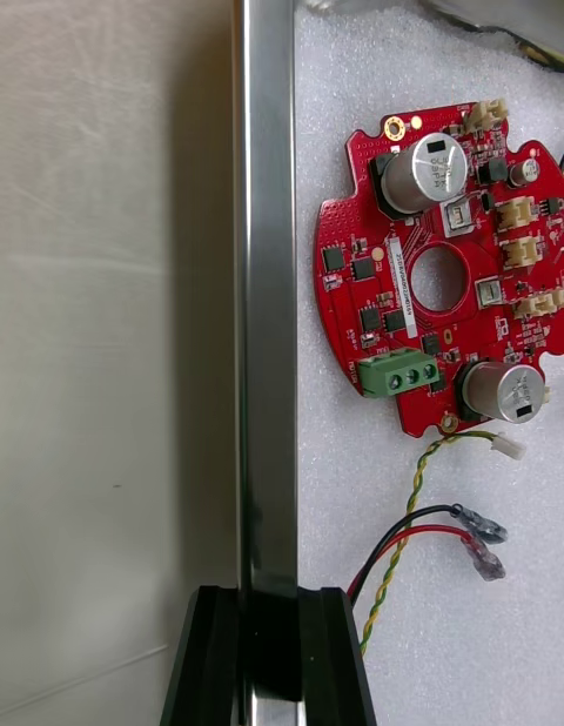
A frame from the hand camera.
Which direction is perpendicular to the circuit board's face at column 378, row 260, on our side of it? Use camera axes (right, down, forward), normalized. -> (0.37, 0.04, -0.93)
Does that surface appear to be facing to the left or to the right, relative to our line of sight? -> to the right
